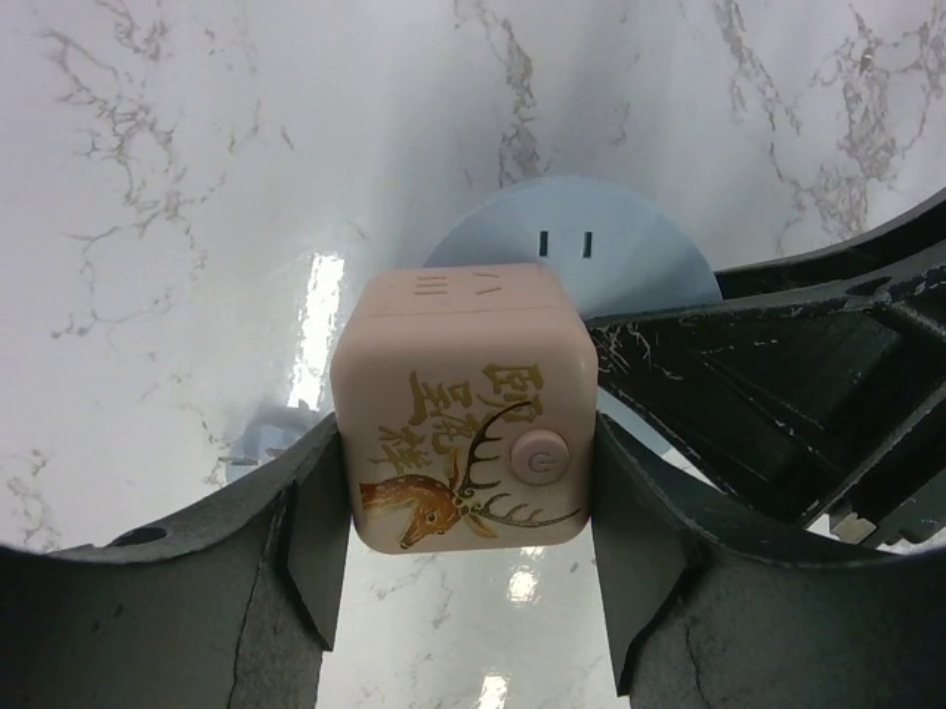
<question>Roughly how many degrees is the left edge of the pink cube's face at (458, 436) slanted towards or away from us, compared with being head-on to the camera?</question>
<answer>2° towards</answer>
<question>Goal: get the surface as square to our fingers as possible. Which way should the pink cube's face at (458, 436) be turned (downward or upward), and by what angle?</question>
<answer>turn it 30° down</answer>
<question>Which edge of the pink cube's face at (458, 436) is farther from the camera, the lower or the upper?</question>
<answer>lower</answer>
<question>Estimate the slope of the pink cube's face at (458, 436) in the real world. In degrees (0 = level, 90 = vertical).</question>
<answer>10°</answer>
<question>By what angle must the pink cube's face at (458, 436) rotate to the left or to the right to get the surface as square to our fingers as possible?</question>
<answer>turn it 4° left</answer>
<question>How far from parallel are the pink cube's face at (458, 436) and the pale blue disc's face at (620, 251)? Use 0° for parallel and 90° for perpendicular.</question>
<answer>2°</answer>
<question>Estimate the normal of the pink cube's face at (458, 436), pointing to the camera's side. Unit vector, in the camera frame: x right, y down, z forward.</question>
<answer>x=0.05, y=0.34, z=-0.94</answer>
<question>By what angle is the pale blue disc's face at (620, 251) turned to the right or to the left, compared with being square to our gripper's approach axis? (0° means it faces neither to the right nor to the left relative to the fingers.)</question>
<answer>6° right</answer>
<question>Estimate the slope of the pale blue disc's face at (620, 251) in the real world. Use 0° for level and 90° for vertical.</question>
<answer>7°</answer>
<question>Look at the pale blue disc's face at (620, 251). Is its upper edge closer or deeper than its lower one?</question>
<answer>closer</answer>
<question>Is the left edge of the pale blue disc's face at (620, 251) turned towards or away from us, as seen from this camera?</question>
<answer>towards</answer>
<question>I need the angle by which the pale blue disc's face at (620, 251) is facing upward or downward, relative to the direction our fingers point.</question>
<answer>32° up</answer>
